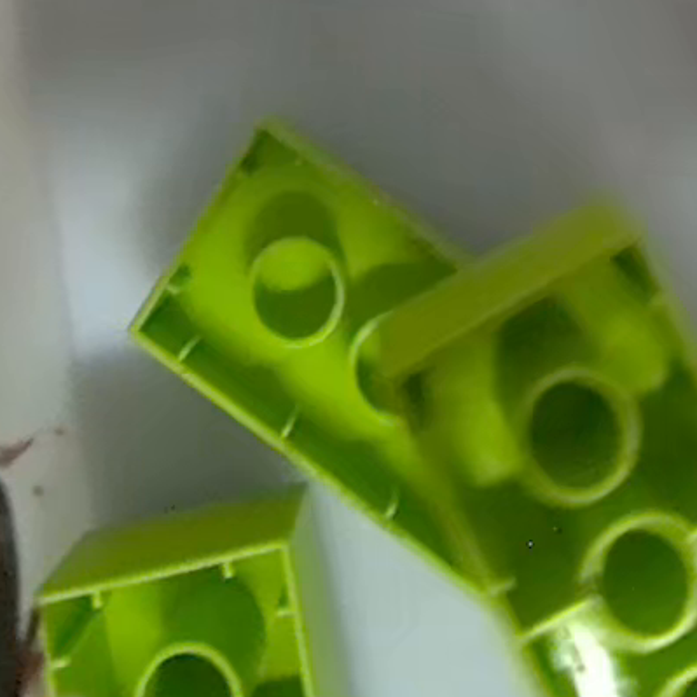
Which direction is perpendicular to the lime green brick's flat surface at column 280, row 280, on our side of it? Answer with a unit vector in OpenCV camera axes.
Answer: [-0.14, 0.31, -0.94]
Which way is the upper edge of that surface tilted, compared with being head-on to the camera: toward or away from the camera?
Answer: toward
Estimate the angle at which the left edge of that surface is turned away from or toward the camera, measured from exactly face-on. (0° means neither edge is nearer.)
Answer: away by 11 degrees
